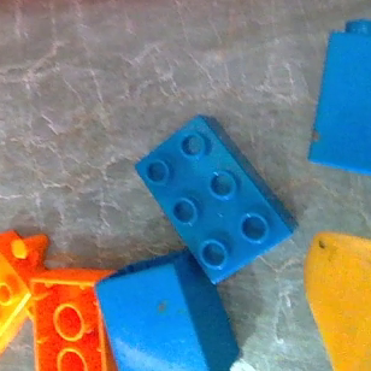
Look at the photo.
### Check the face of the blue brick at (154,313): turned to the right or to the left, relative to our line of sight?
Left

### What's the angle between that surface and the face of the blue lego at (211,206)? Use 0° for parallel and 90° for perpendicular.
1°

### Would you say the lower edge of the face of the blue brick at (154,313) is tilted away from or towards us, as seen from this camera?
Away

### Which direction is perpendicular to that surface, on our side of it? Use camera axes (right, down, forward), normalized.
(-0.29, 0.08, -0.95)

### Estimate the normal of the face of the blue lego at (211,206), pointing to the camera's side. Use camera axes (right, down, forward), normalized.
(-0.31, 0.06, -0.95)

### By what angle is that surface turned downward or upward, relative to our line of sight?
Down by 6°

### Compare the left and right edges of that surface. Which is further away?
Left

